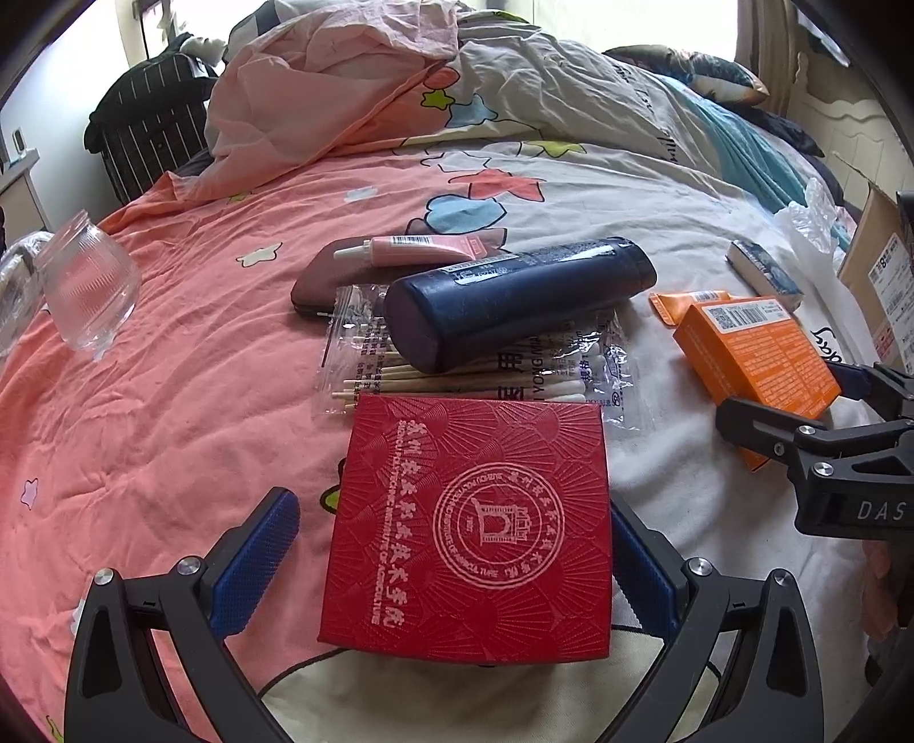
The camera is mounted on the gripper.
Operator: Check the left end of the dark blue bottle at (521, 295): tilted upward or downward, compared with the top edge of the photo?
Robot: Downward
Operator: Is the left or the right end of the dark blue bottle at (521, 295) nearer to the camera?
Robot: The left end
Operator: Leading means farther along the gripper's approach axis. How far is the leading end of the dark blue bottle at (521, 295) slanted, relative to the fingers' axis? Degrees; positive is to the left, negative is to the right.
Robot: -61
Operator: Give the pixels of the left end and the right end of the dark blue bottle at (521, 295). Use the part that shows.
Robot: (391, 338) and (652, 259)
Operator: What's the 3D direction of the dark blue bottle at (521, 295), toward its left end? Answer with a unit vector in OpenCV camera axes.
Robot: x=-0.82, y=0.35, z=-0.45
